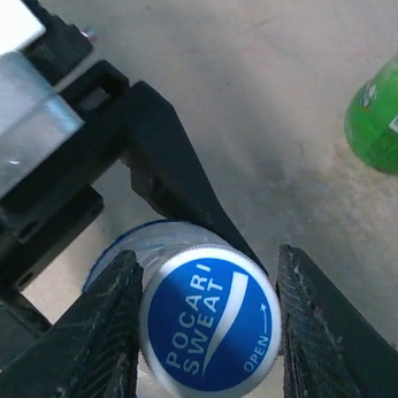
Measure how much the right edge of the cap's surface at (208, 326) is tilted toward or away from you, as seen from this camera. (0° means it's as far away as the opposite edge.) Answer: Away by 4 deg.
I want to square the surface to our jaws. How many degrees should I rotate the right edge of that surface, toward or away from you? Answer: Turn it toward me by 4 deg.
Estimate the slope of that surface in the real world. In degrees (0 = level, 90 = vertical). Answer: 12 deg.
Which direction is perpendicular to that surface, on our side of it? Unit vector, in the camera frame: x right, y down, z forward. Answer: (0.04, -0.13, -0.99)
